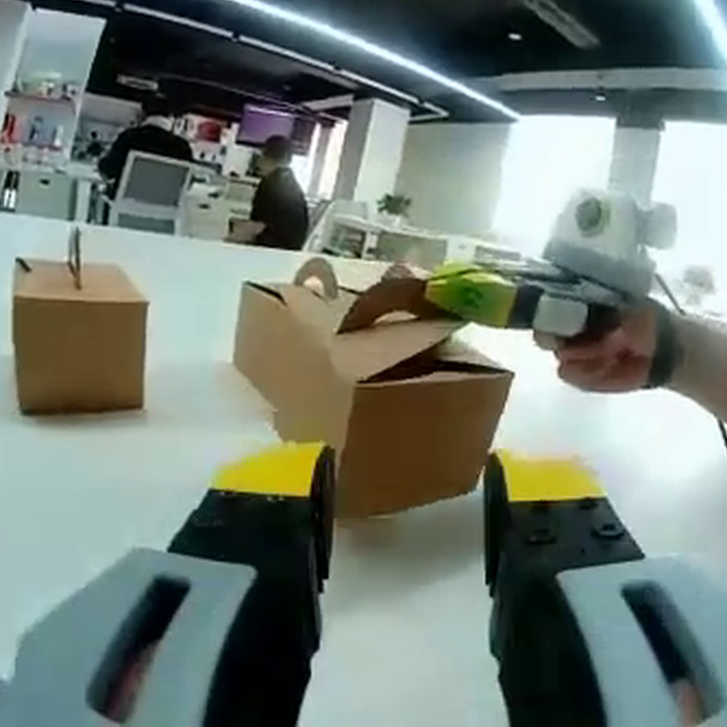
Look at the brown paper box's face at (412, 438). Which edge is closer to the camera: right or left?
the left edge

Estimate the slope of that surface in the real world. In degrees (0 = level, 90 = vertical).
89 degrees

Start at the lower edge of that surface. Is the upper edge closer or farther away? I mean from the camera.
closer

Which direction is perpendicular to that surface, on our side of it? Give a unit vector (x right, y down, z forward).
[0.44, 0.41, -0.80]

